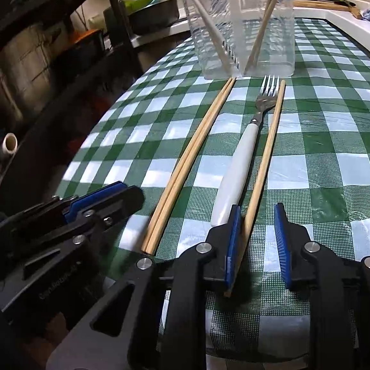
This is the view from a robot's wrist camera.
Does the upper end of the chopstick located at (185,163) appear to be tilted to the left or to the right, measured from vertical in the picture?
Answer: right
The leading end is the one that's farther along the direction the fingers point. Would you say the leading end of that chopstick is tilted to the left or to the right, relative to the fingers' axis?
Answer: right
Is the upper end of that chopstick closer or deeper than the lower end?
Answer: deeper
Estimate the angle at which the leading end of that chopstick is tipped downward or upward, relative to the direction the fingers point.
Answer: 36° up
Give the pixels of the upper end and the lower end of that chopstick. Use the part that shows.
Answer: (233,77) and (146,253)
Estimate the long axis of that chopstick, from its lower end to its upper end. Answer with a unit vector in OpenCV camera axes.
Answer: (0.37, -0.82, 0.43)
